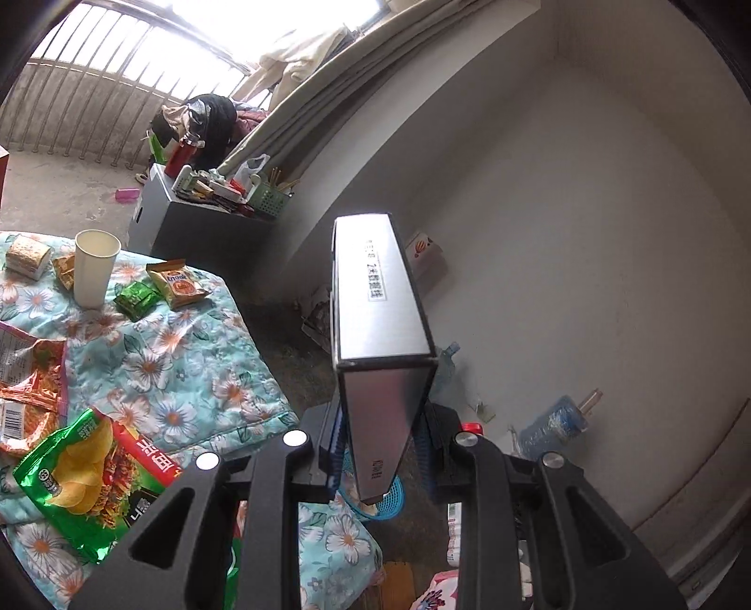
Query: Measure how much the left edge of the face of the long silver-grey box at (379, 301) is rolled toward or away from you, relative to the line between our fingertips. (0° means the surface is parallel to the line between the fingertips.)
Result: 1° away
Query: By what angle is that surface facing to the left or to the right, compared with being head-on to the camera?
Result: 1° right
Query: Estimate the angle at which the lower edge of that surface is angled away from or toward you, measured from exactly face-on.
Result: 46° toward
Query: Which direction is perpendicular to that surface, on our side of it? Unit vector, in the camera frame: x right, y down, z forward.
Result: (0.00, -0.72, -0.70)
